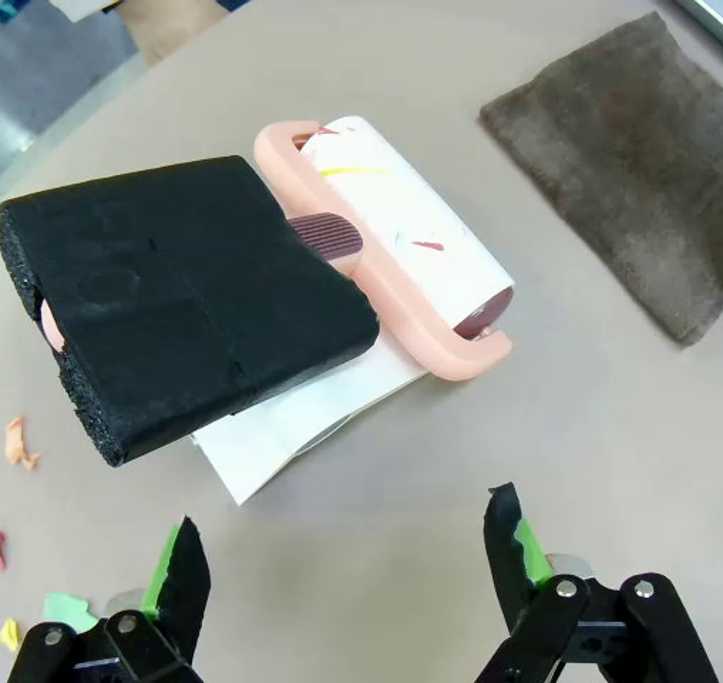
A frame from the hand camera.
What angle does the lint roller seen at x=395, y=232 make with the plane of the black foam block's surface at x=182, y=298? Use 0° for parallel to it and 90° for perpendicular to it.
1°
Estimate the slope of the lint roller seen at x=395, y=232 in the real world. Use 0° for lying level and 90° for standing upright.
0°
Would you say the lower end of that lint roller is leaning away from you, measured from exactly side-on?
no
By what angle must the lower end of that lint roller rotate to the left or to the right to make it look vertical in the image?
turn it left by 38°
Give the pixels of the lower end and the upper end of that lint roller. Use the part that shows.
x=494, y=365 and x=289, y=106
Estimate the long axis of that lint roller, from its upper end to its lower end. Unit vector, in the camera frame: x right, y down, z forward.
[0.56, 0.81, -0.18]
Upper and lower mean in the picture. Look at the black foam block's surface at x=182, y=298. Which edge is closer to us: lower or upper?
lower
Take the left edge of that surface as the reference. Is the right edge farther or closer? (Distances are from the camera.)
farther
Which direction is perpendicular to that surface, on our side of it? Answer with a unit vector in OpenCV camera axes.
[0.45, -0.50, -0.74]
